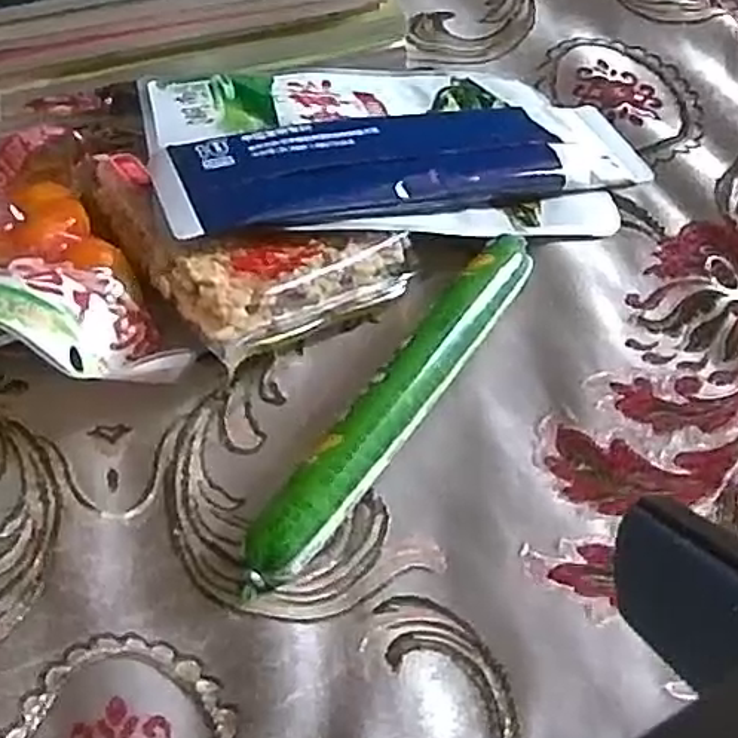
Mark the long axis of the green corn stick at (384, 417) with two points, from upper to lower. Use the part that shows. (522, 239) and (242, 591)
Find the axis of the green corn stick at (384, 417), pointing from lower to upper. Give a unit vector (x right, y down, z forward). (0.55, -0.66, 0.51)
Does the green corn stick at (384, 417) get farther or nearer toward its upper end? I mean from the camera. farther
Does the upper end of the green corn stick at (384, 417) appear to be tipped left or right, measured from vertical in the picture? right
